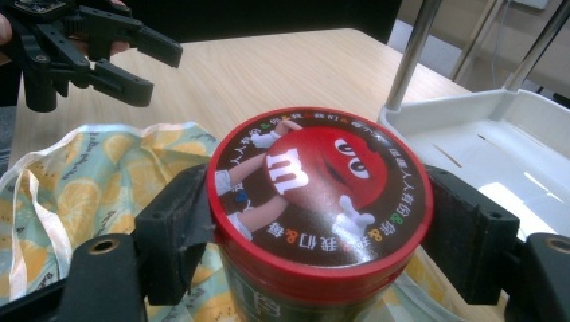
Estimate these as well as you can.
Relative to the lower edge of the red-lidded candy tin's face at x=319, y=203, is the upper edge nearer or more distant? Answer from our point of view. more distant
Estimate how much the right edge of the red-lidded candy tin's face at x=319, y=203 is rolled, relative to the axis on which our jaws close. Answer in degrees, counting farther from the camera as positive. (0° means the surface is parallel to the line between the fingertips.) 3
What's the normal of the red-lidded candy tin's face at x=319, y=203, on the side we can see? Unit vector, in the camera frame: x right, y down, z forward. (0.06, -0.68, -0.73)
